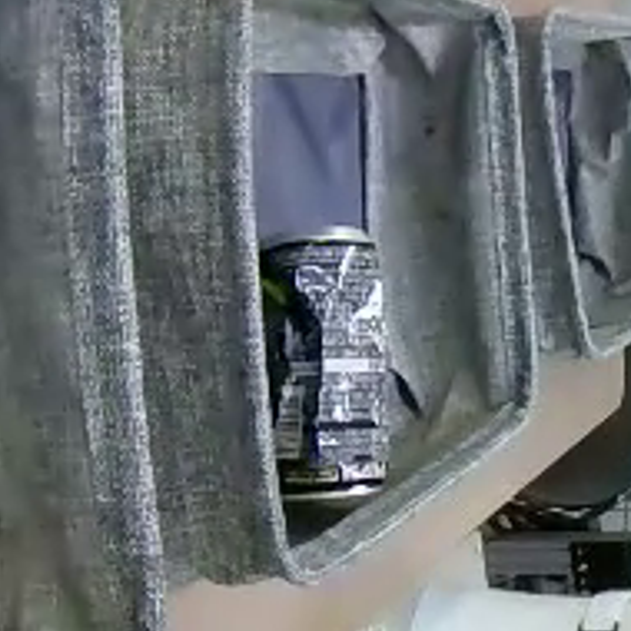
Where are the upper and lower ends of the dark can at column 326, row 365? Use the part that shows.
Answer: column 314, row 231 and column 343, row 498
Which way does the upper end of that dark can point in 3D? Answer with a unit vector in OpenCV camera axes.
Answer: (-0.11, -0.99, 0.05)
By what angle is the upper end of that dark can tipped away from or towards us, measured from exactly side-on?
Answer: 1° away from us.
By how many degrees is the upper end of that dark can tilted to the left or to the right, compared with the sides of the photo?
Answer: 6° to the left.
